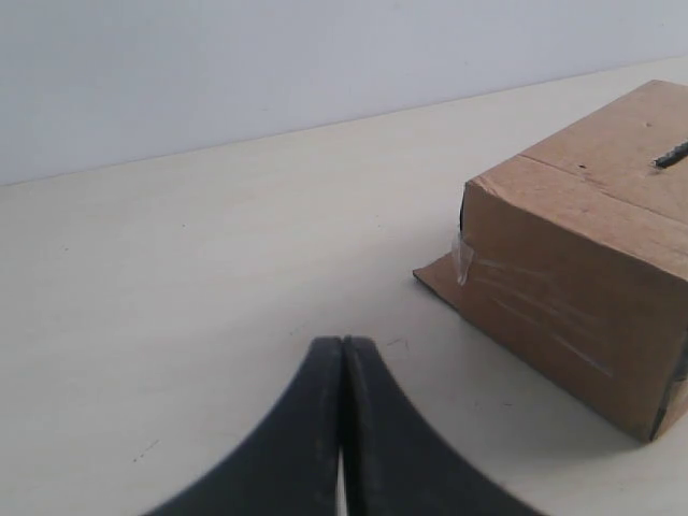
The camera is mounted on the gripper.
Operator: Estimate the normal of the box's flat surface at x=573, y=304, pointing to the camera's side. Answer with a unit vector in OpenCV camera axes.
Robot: [-0.81, 0.40, -0.44]
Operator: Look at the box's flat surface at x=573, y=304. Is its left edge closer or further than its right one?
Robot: Further
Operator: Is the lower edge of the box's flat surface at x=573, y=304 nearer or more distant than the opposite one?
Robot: More distant
